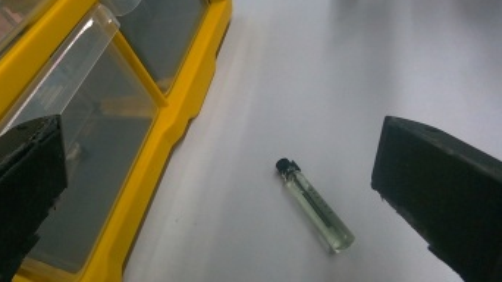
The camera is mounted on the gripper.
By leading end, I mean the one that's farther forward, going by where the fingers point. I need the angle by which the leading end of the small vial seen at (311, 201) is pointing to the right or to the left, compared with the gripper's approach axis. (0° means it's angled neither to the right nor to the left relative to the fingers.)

To the left by 22 deg

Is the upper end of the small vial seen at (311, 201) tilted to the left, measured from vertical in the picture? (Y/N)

Y

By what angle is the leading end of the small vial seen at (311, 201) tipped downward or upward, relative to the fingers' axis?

Upward by 22 deg

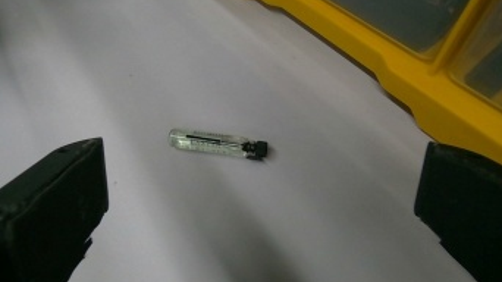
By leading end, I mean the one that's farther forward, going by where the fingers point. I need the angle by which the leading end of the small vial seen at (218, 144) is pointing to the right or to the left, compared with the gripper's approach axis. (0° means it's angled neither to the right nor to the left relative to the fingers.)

To the left by 72 deg

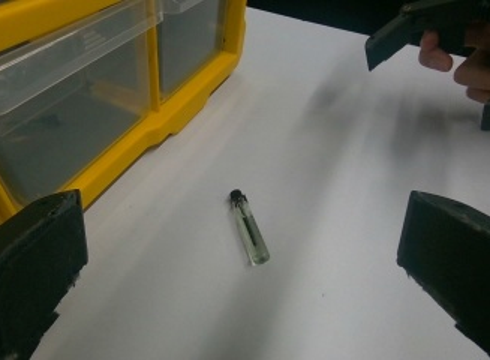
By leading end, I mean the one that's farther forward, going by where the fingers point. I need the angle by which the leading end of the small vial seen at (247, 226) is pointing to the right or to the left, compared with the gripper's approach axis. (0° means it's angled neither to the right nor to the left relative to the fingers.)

To the left by 17 deg

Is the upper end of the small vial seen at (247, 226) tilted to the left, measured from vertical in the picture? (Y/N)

Y

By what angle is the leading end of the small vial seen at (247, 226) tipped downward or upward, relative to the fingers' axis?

Upward by 33 deg

